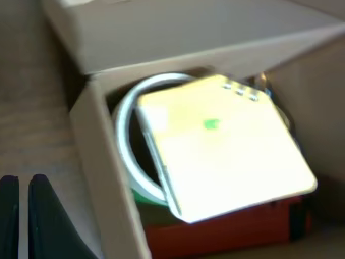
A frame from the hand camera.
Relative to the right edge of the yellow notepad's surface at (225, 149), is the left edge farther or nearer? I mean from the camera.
nearer

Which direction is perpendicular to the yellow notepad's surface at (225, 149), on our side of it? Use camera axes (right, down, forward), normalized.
(0.29, -0.21, -0.93)

